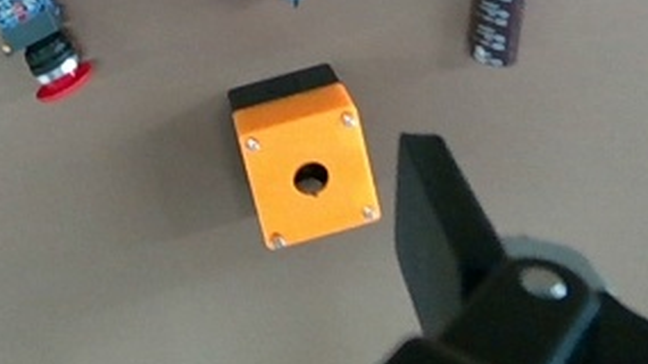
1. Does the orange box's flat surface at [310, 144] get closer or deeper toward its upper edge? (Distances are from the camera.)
Closer
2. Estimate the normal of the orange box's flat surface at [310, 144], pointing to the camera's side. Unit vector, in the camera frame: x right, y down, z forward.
[0.18, 0.49, -0.85]
